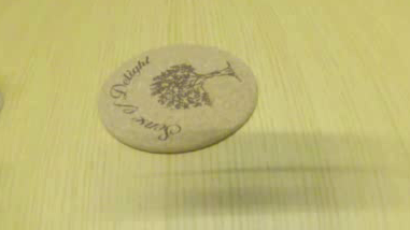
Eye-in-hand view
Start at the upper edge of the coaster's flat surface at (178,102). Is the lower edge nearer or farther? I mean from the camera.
nearer
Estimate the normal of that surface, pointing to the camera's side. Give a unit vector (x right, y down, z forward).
(-0.05, -0.58, -0.81)
